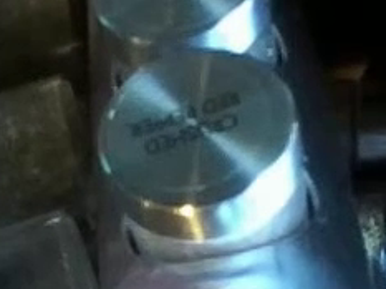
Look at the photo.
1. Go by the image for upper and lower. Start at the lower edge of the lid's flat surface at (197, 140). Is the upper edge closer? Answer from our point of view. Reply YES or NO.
NO
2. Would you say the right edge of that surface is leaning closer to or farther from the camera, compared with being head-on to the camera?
Closer
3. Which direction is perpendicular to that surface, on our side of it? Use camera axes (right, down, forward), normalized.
(-0.26, -0.68, -0.69)
